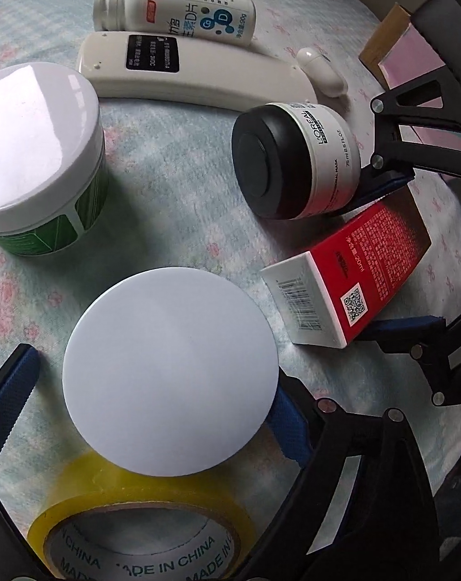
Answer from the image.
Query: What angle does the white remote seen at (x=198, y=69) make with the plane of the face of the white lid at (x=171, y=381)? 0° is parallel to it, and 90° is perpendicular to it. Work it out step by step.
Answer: Ends: right (x=317, y=97); left (x=76, y=68)
Axis, left to right (right, down, forward): (0.93, -0.03, 0.36)
Other normal: (0.34, -0.10, -0.94)
Result: 1 deg
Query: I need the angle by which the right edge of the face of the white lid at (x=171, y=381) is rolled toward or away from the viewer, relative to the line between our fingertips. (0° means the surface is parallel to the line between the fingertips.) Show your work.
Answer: Normal (right, down, forward): (0.34, -0.10, -0.94)
Line between the fingertips: (0.95, 0.00, 0.32)
Result: 1 deg away
